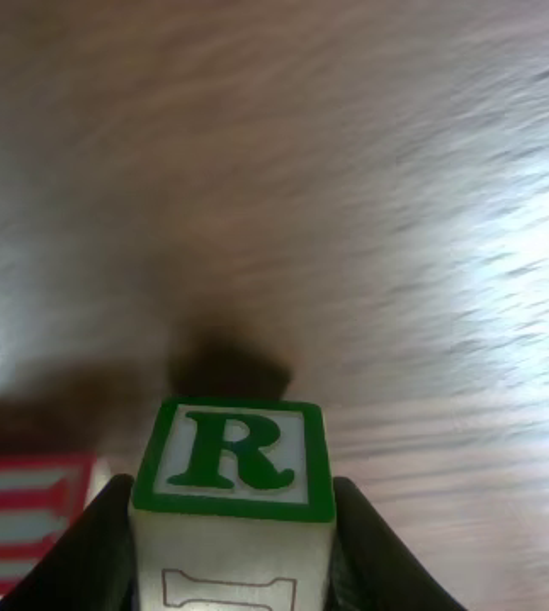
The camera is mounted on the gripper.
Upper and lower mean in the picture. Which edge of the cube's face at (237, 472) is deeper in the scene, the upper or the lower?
Upper.
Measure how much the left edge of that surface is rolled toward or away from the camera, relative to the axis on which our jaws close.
Toward by 1°.
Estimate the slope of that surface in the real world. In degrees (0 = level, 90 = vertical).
81°.
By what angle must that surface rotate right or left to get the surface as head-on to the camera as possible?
Turn it left by 2°.
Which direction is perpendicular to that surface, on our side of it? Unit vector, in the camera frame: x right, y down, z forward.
(0.06, -0.87, -0.49)
